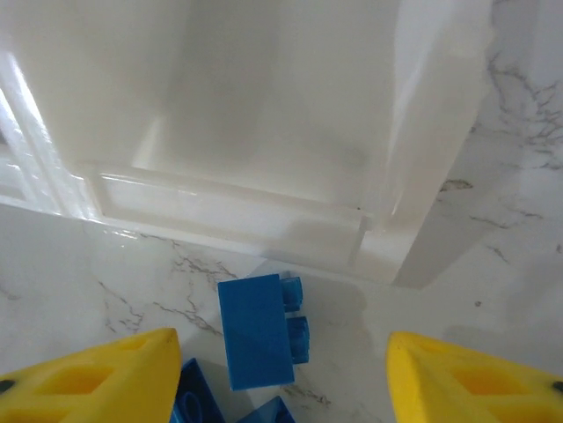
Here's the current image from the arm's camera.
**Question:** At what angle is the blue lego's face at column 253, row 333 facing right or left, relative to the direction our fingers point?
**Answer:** 0 degrees

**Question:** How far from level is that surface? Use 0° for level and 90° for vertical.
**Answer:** 5 degrees

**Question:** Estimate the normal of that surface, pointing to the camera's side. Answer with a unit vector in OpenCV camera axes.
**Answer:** x=-0.01, y=-0.15, z=-0.99

